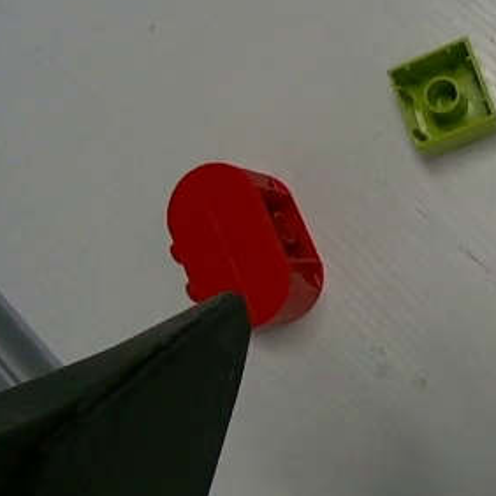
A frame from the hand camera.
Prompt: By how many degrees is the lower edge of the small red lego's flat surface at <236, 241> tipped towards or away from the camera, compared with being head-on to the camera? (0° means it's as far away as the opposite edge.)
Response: 1 degree towards

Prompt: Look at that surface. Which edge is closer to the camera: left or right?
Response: right

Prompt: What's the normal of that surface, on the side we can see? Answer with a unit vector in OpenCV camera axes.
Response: x=-0.48, y=-0.01, z=-0.88

